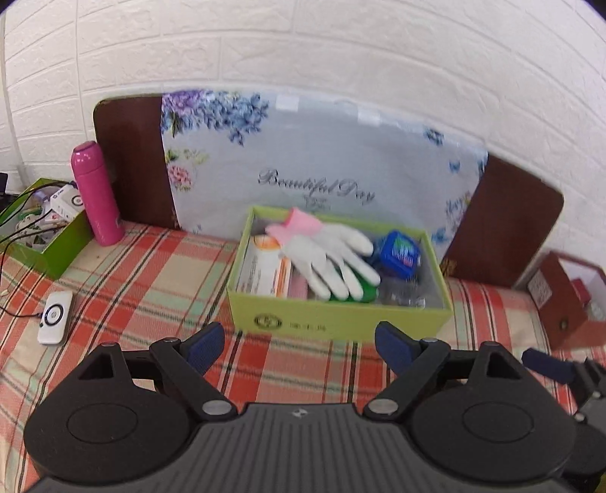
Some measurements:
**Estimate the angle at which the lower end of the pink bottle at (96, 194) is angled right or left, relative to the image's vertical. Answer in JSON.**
{"direction": "right", "degrees": 17}

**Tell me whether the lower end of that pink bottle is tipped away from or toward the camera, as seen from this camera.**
Away

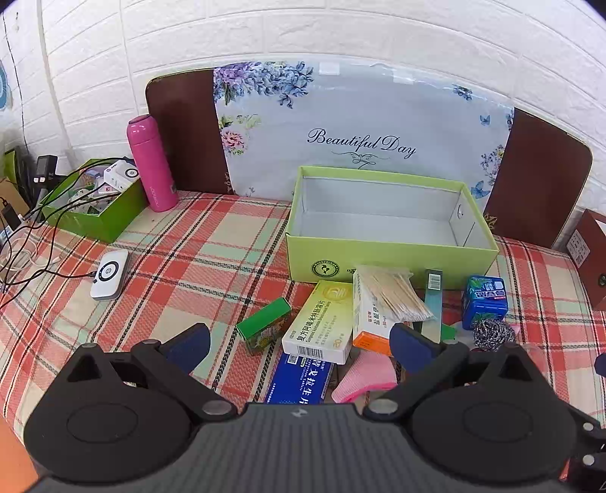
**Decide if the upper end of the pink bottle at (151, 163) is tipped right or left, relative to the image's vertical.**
Left

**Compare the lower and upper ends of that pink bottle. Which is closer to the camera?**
The upper end

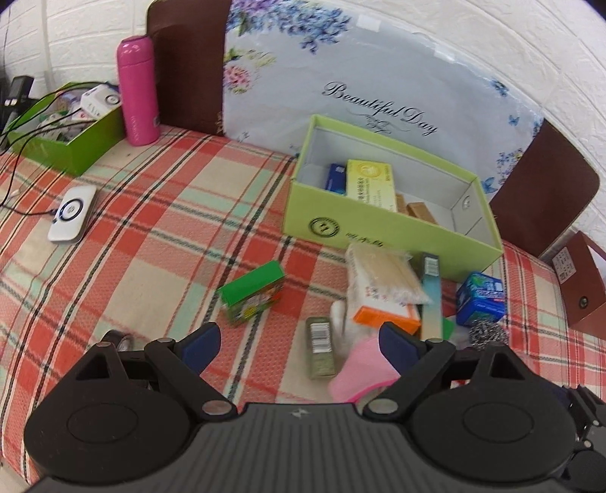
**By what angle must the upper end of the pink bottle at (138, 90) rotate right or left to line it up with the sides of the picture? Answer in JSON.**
{"turn": "right", "degrees": 4}

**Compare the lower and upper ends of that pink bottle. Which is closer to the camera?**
The upper end

